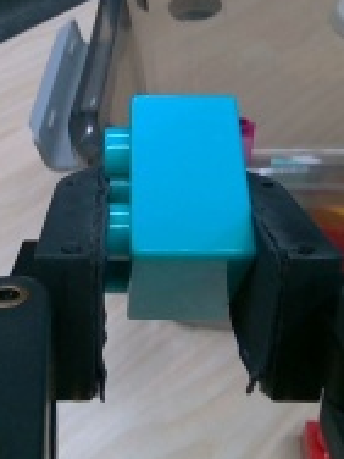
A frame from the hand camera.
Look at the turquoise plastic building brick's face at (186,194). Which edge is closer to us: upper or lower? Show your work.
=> Normal (right, down, forward): [0.09, -0.51, -0.85]
Result: The lower edge
